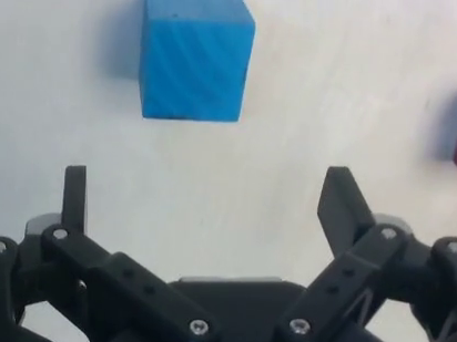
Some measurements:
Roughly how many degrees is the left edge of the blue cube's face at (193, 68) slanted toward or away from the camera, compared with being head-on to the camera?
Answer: toward the camera by 3 deg
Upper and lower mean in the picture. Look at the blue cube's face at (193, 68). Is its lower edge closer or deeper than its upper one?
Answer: deeper
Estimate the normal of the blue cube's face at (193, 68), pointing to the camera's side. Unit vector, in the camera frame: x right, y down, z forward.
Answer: (0.10, 0.44, -0.89)
